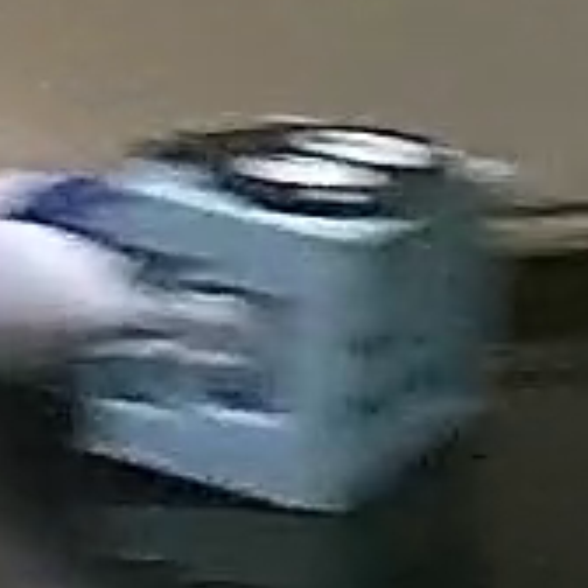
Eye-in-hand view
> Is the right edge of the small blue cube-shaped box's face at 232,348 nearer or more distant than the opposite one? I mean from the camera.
nearer
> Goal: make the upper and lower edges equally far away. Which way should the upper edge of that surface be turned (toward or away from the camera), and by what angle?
turn it away from the camera by 13 degrees
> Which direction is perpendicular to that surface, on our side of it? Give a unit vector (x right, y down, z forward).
x=-0.45, y=0.18, z=-0.88
